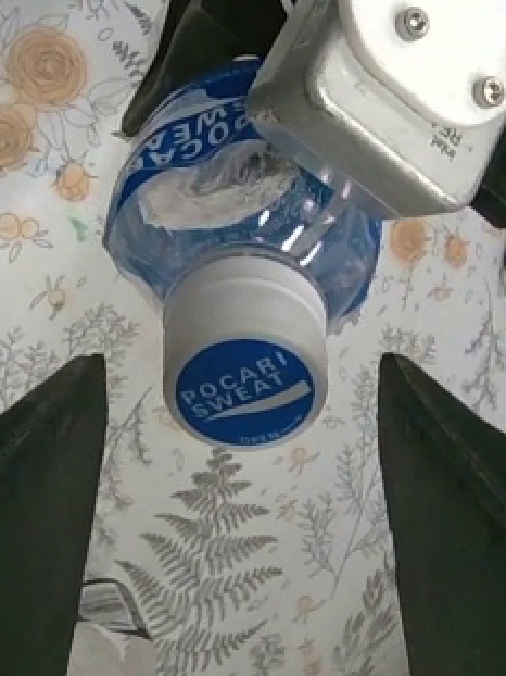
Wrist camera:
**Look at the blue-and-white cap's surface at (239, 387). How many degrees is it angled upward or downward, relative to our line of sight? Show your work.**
Normal (right, down, forward): (-0.04, 0.58, -0.82)
Result: 39 degrees downward

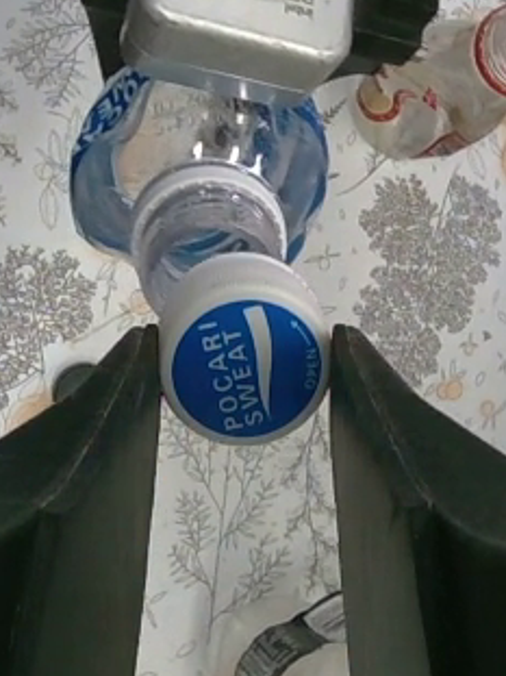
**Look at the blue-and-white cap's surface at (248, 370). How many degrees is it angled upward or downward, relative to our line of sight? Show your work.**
Normal (right, down, forward): (0.07, 0.45, -0.89)
Result: 29 degrees downward

